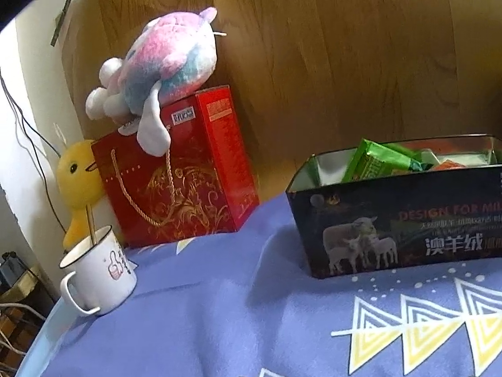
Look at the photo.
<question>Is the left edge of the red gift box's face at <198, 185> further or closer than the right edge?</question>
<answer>Further.</answer>
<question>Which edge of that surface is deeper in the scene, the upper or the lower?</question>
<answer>Lower.</answer>
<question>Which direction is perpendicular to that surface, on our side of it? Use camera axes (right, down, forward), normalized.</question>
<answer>(-0.29, 0.35, -0.89)</answer>
